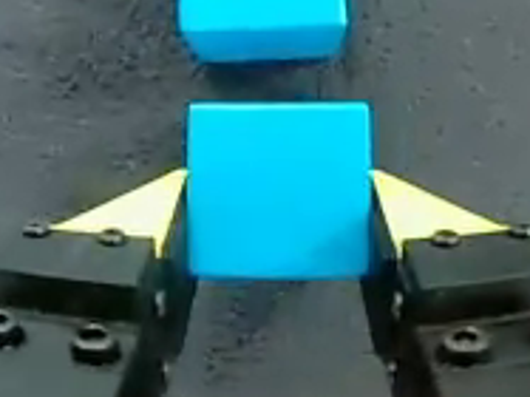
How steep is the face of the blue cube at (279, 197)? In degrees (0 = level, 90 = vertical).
4 degrees

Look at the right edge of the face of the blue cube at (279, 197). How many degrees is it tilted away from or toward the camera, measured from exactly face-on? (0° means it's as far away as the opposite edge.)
0 degrees

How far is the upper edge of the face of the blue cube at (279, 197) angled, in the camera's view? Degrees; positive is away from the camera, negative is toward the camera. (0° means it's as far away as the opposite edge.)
-6

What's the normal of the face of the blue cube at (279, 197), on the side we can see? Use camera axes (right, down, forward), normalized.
(-0.03, 0.11, -0.99)

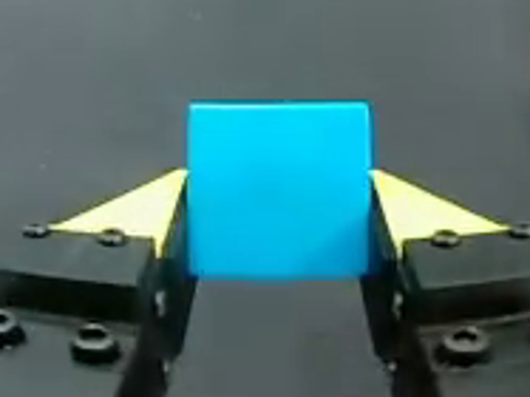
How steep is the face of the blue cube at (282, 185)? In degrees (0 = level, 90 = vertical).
4 degrees

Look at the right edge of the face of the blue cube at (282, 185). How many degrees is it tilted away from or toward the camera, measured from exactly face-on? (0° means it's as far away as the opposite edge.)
away from the camera by 2 degrees

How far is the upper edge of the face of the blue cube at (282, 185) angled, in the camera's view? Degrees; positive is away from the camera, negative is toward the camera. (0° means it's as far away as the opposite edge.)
1

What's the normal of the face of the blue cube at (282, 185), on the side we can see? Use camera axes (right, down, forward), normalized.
(0.00, 0.00, -1.00)

